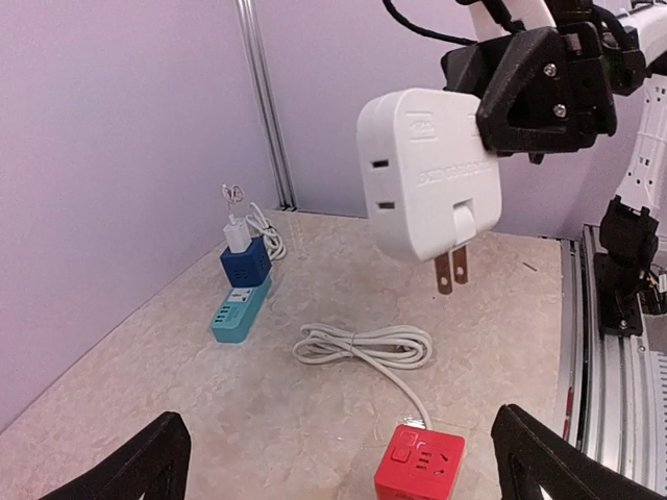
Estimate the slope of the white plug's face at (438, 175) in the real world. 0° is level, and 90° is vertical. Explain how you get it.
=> Normal (right, down, forward): x=0.62, y=0.08, z=-0.78
Up: x=-0.16, y=-0.85, z=-0.51
Result: 77 deg
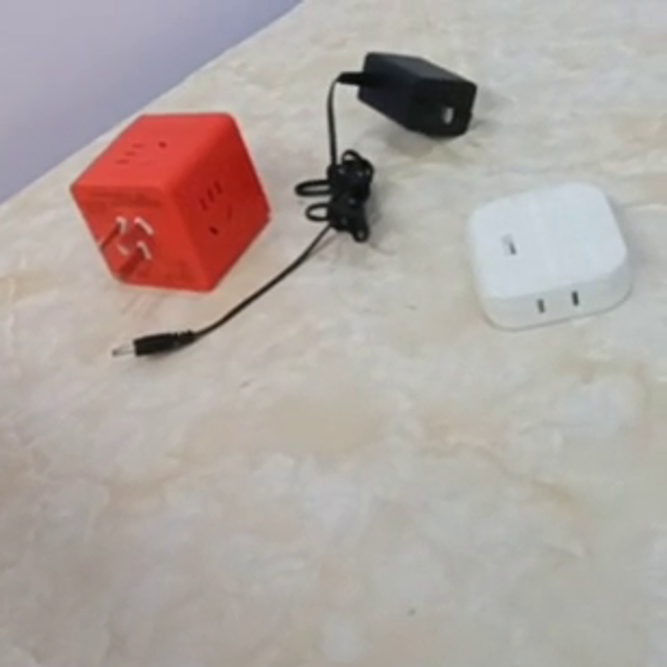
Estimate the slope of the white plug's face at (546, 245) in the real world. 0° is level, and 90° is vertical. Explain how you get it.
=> Normal (right, down, forward): x=-0.29, y=-0.74, z=-0.61
Up: x=-0.26, y=-0.75, z=-0.60
Result: 2 deg
